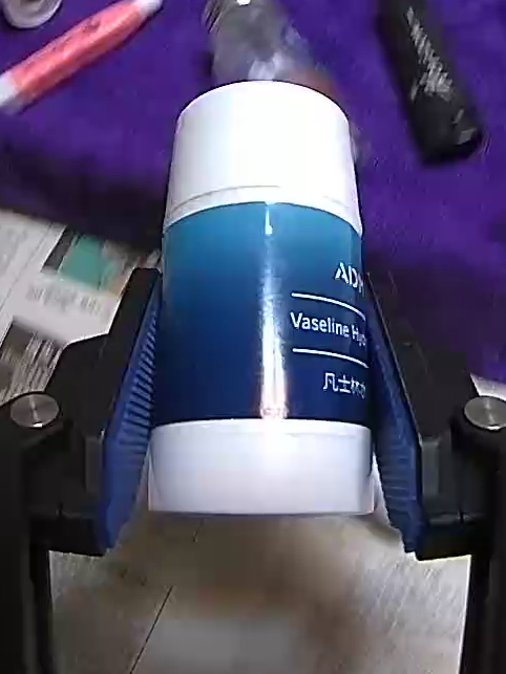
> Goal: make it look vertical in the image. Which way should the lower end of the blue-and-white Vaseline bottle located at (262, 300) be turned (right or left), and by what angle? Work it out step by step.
Ends: lower (267, 517); upper (258, 81)
Result: turn it 1 degree left
